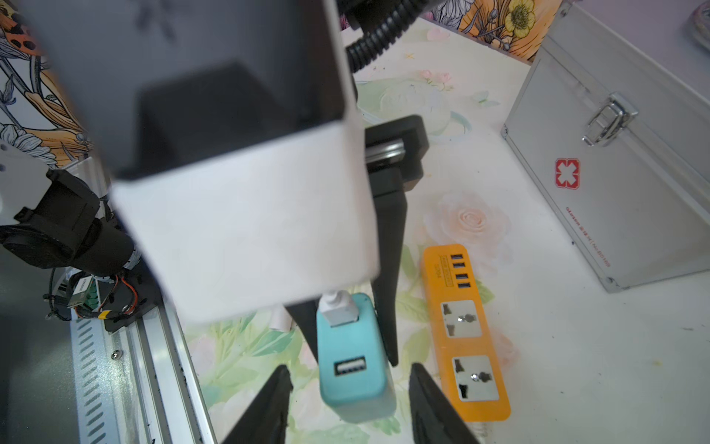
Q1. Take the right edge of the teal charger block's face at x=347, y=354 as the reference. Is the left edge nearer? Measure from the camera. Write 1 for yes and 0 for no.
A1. 0

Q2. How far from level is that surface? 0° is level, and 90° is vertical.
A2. 10°.

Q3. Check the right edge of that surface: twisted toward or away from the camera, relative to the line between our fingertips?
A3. Toward.

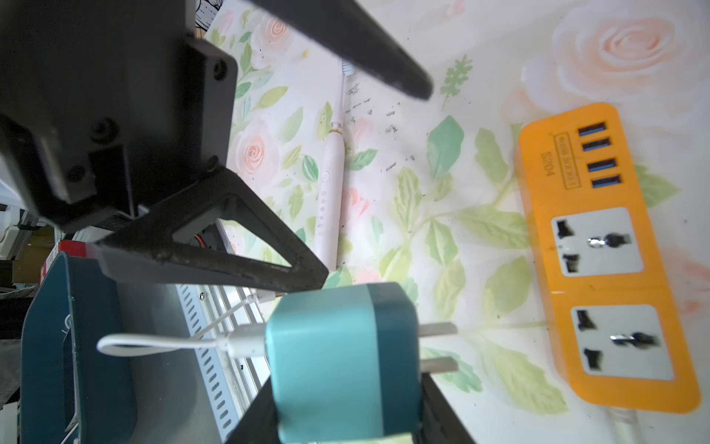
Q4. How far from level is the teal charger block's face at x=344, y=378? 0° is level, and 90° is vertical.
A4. 31°.

